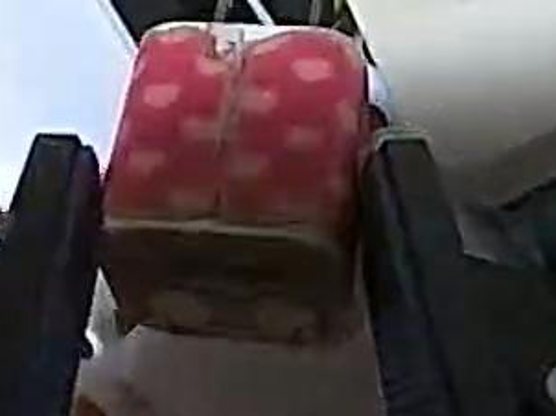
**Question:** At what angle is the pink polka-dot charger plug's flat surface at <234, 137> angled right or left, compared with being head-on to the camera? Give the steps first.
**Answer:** Normal (right, down, forward): [-0.08, -0.40, -0.91]
Result: 7 degrees left.

